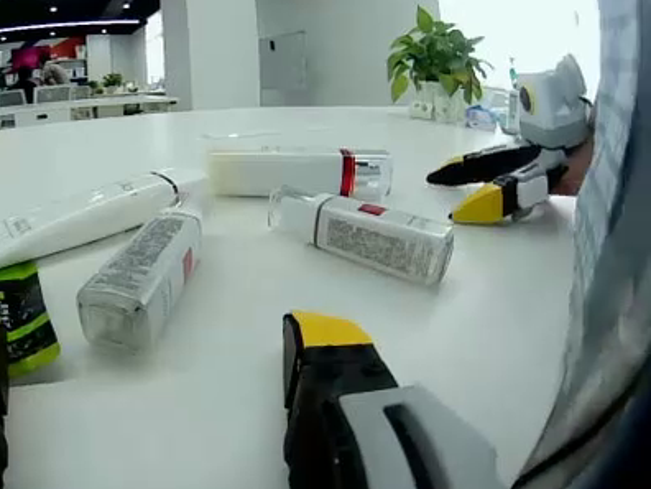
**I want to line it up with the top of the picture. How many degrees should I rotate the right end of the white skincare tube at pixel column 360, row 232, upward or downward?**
turn it 18 degrees upward

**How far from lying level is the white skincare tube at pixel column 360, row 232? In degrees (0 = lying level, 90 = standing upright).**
2 degrees

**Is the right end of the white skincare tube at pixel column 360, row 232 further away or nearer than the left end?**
nearer

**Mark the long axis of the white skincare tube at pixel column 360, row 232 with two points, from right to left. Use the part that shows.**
column 448, row 260 and column 269, row 203

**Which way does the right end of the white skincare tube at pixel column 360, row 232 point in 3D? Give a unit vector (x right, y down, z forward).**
(0.83, 0.31, -0.46)

